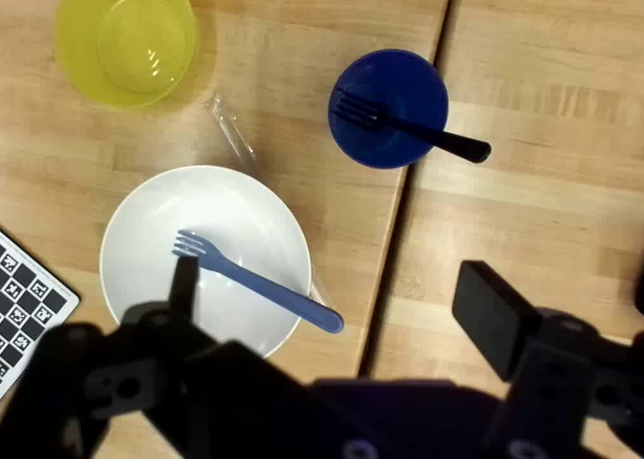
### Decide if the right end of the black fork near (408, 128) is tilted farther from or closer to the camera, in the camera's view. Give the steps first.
Ends: right (489, 155); left (333, 103)
Axis, left to right (right, down, forward): x=0.44, y=0.39, z=-0.81
Result: Closer

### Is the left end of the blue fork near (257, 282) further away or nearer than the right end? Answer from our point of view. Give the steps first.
Ends: left (174, 237); right (342, 329)
Axis, right to left (right, down, forward): x=-0.84, y=-0.37, z=0.39
Result: Further away

